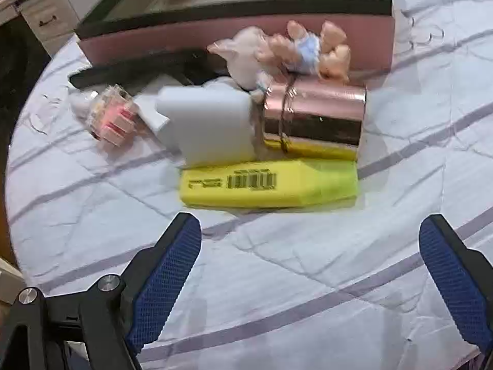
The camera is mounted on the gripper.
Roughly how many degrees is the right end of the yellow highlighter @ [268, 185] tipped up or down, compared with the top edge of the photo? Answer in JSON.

{"direction": "up", "degrees": 4}

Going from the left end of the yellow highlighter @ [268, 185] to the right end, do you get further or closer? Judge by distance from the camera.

Closer

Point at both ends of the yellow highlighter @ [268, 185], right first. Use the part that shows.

[357, 177] and [179, 189]

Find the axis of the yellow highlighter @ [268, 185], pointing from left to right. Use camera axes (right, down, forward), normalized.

x=0.93, y=-0.06, z=-0.35

